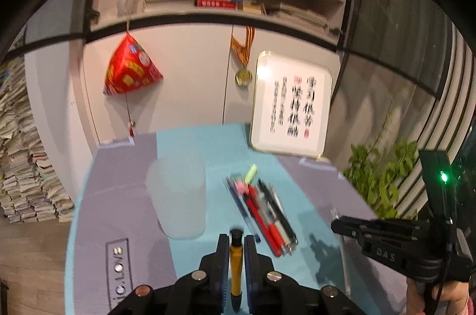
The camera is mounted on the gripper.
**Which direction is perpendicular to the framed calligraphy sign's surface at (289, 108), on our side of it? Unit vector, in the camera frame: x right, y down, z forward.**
(0.07, 0.18, -0.98)

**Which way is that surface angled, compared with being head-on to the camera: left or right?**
right

